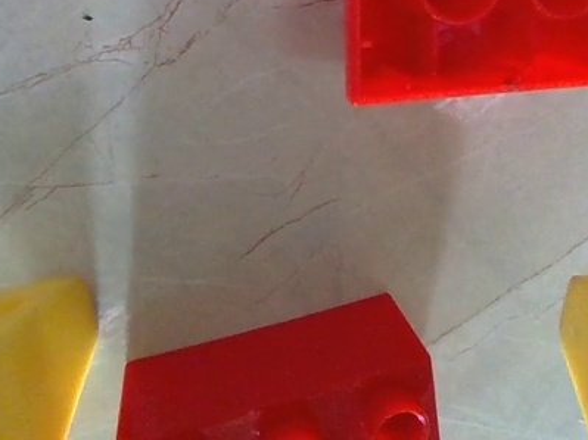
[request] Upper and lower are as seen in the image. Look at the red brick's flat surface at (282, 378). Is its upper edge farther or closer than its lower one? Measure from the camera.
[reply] farther
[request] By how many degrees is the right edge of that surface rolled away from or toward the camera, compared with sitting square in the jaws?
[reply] toward by 7 degrees
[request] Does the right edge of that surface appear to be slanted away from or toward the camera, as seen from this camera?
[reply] toward
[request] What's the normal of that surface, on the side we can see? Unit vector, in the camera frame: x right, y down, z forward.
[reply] (-0.15, -0.89, -0.44)
